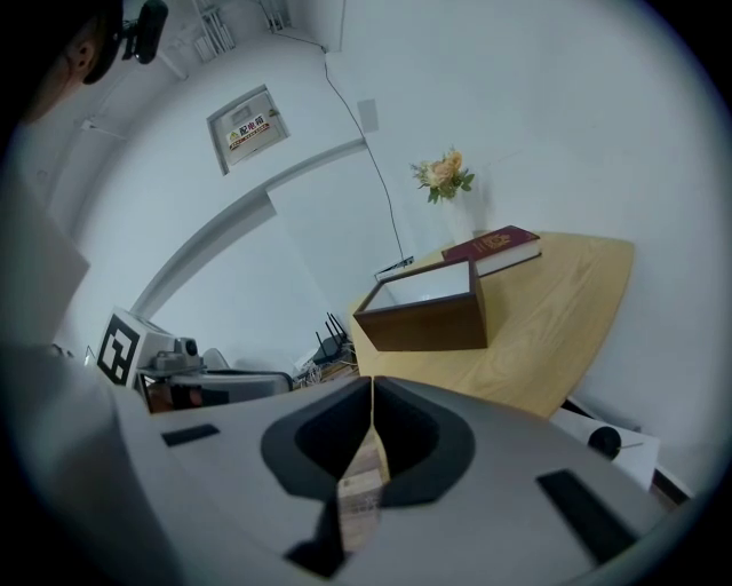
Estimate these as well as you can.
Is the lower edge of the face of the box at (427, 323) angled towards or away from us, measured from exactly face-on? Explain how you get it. Normal (right, down, forward): [-0.46, 0.54, -0.70]
Result: away
